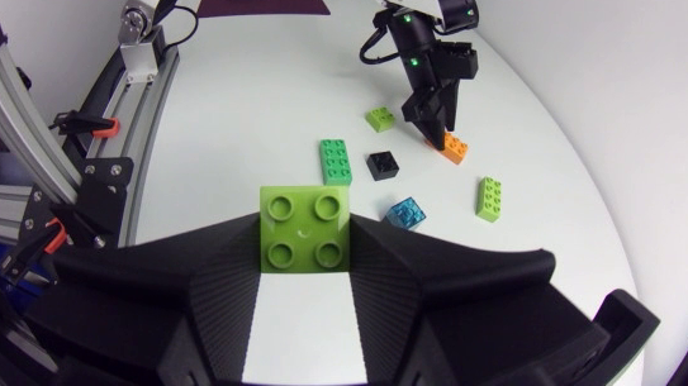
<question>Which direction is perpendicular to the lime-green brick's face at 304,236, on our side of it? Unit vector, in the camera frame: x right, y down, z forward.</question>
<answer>(0.13, -0.02, -0.99)</answer>
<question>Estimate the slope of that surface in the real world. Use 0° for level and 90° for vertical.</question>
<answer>31°</answer>
